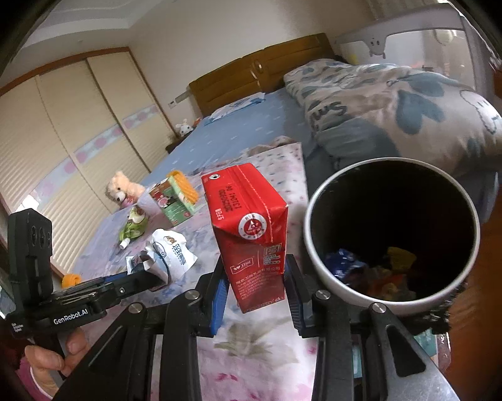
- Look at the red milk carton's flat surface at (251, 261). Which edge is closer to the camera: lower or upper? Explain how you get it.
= Normal (right, down, forward): (0.21, 0.53, -0.82)
Result: the upper edge
